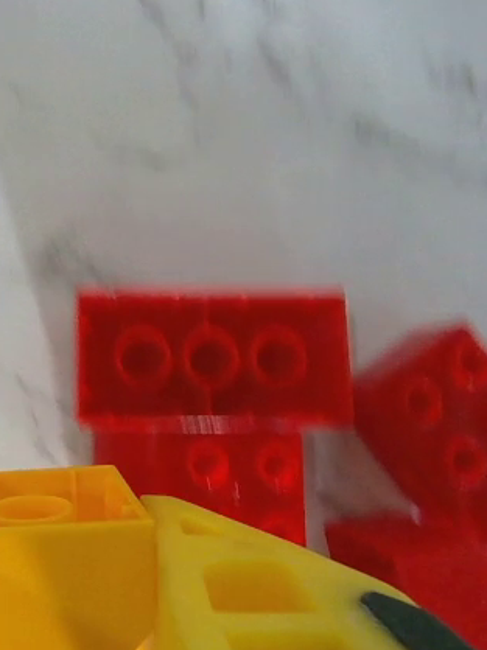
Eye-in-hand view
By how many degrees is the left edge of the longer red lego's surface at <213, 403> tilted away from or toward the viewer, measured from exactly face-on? toward by 15°
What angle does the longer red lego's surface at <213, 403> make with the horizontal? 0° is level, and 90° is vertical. 1°
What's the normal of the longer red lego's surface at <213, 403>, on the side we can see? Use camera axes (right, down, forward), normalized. [0.31, -0.10, -0.95]
